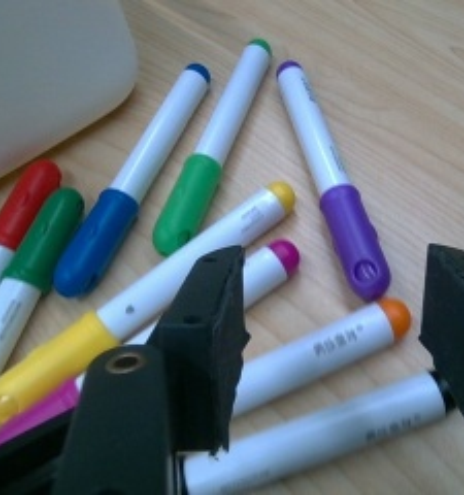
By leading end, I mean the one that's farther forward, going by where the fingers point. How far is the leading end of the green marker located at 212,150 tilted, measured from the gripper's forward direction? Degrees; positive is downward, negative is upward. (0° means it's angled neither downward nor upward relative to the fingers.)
-41
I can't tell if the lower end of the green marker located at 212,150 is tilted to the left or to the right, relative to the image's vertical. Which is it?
Left
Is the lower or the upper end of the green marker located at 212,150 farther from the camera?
Upper
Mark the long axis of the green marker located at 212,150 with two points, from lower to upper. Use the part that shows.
164,254 and 262,40
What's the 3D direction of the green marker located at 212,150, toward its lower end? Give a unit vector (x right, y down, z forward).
(-0.30, 0.83, -0.47)
